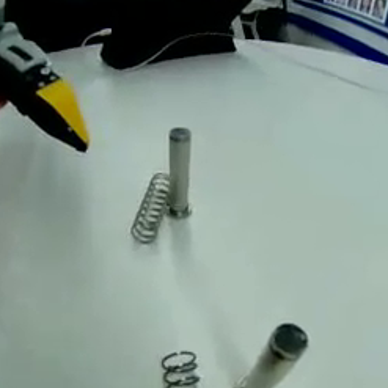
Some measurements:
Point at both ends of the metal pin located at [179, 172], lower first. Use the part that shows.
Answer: [178, 217] and [181, 128]
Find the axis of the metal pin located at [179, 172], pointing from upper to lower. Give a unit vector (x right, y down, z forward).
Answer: [-0.05, 0.76, 0.64]
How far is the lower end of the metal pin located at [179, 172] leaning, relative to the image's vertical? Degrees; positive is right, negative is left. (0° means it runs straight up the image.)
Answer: -2
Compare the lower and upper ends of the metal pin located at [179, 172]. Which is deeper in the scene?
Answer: Lower
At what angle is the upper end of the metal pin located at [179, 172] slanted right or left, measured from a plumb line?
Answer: 0°
